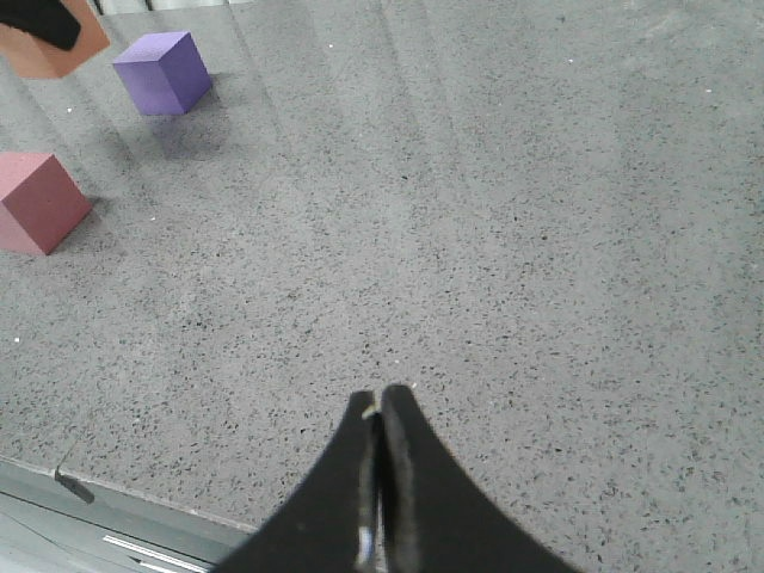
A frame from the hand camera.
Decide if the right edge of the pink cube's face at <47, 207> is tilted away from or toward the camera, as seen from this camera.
Away.
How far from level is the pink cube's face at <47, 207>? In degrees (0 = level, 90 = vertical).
89 degrees.
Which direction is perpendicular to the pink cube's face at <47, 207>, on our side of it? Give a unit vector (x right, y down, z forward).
[0.90, 0.18, -0.40]
